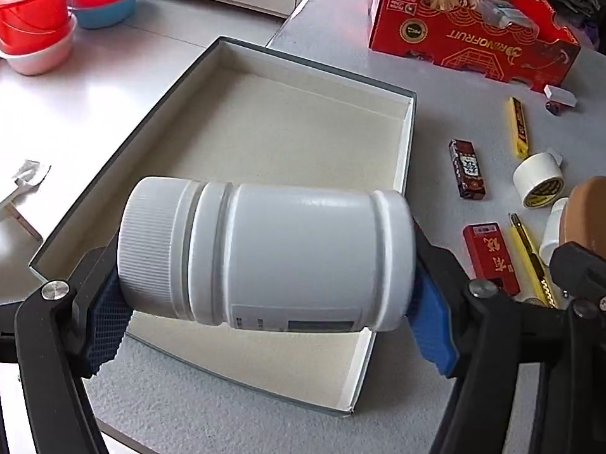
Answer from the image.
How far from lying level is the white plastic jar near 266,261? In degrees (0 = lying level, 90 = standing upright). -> 7 deg
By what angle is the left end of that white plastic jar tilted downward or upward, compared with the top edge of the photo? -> 4 deg up
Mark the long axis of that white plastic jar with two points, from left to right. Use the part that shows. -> 117,244 and 416,264
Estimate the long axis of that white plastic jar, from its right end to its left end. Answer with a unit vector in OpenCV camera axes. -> x=-1.00, y=-0.05, z=-0.04
